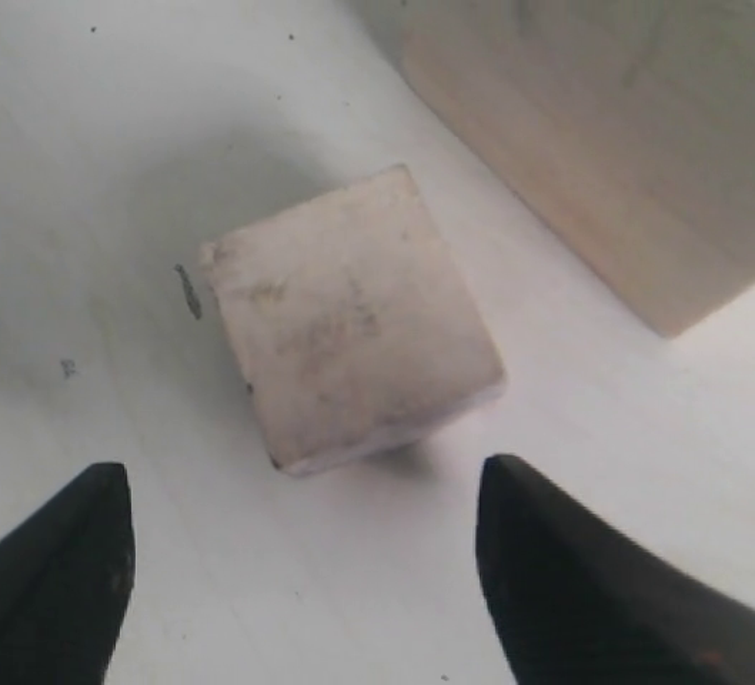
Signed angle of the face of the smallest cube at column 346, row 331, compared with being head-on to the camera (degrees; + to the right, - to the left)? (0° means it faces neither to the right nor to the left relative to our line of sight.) -6
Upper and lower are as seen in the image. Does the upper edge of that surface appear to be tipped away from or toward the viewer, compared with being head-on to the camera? Away from the viewer.
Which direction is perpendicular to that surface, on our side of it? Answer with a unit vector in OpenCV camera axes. (-0.06, -0.24, -0.97)
